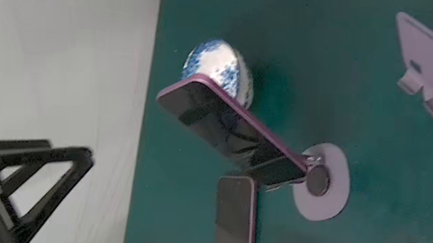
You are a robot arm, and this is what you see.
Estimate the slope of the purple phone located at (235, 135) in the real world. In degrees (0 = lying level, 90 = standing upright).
64 degrees.
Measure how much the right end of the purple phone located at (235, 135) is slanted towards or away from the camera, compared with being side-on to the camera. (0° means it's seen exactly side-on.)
Away by 29 degrees.
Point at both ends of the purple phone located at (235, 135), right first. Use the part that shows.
(296, 189) and (170, 77)
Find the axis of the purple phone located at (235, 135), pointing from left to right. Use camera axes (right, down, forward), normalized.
(0.69, 0.58, 0.43)
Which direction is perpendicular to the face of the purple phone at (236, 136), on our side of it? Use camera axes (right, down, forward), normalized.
(-0.28, 0.77, -0.58)
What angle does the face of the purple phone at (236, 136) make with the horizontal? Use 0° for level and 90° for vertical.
64 degrees.
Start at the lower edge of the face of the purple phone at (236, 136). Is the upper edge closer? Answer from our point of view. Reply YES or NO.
YES
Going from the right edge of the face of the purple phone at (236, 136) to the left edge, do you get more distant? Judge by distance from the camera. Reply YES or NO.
YES
